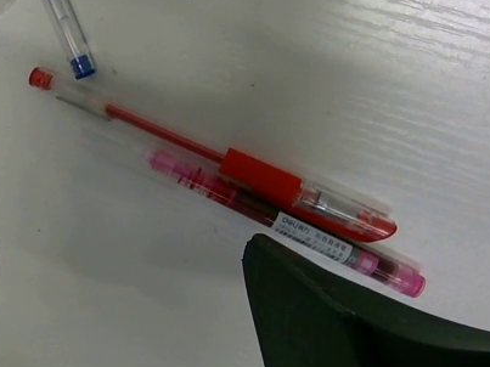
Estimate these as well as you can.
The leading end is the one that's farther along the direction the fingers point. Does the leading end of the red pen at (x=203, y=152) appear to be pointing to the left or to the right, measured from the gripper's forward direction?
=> To the left.
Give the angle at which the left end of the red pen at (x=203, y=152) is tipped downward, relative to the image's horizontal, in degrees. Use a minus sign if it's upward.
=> -25
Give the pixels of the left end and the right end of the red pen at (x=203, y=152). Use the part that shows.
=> (x=31, y=72) and (x=391, y=239)
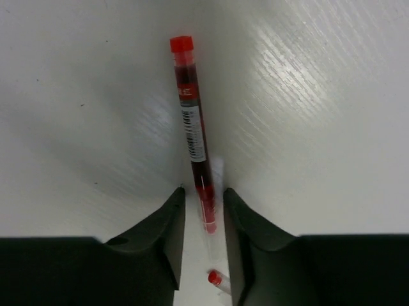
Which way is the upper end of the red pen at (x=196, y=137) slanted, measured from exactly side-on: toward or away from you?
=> Toward me.
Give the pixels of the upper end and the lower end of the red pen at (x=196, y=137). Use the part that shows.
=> (x=179, y=36) and (x=212, y=233)
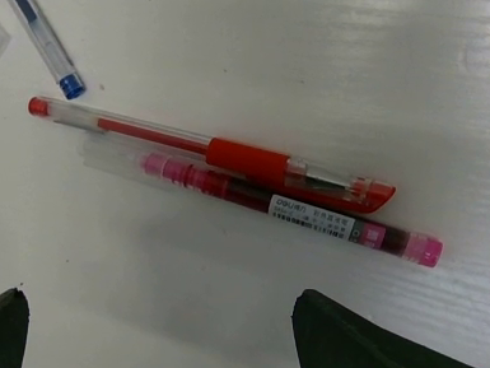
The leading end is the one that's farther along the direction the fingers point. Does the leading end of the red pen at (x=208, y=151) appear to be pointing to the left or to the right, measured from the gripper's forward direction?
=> To the left.
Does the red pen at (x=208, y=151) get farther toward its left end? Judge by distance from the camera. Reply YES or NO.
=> YES
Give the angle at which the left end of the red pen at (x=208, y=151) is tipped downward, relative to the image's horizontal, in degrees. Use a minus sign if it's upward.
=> -16
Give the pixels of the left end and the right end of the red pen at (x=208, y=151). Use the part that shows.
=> (x=29, y=100) and (x=390, y=204)
